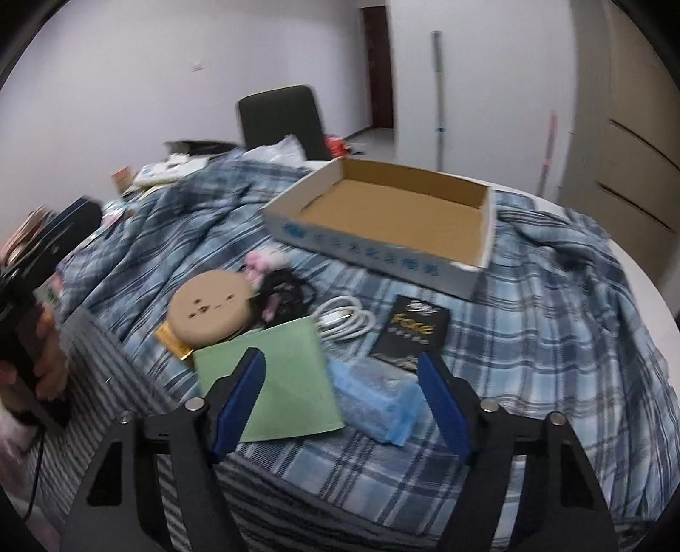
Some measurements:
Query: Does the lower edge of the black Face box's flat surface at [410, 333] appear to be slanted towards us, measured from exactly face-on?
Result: Yes
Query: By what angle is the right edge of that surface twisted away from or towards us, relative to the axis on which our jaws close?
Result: Towards by 5°
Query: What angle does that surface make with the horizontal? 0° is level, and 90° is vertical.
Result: 1°
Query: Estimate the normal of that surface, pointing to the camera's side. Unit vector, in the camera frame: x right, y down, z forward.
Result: x=-0.09, y=-0.73, z=-0.68
